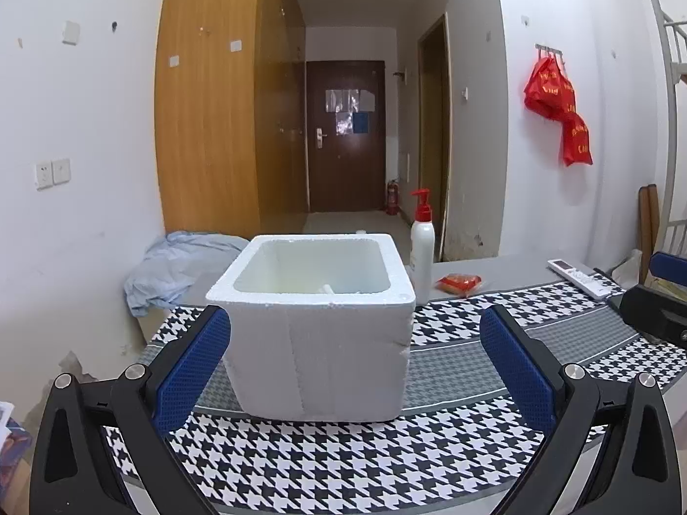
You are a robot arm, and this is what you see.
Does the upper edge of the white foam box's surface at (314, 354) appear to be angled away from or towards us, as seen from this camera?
towards

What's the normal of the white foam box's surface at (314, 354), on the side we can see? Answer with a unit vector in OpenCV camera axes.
[0.00, 0.39, -0.92]

